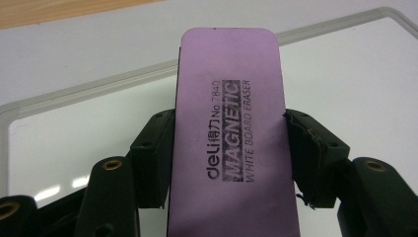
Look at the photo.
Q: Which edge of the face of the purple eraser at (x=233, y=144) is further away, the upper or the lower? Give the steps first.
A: Normal (right, down, forward): (0.01, -0.33, -0.94)
Result: The upper edge
